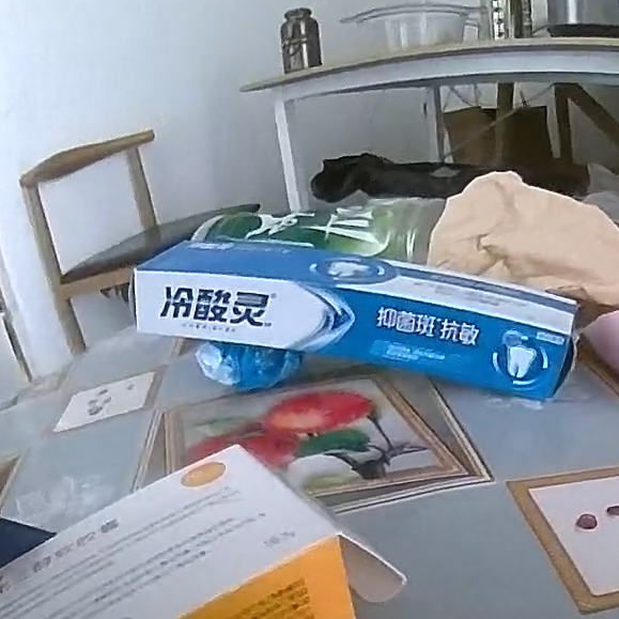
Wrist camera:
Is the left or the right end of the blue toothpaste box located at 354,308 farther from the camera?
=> left
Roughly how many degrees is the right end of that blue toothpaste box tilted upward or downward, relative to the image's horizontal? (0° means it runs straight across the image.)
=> down by 11 degrees
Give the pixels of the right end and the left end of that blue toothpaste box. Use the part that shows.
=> 570,364 and 133,278
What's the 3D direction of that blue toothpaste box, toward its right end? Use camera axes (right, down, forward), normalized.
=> x=0.91, y=0.20, z=-0.36
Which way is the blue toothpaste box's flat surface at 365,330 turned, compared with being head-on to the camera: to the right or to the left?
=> left
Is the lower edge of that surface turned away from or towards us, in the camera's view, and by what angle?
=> away by 17 degrees
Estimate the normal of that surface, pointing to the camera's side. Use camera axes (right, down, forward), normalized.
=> x=-0.37, y=0.26, z=-0.89
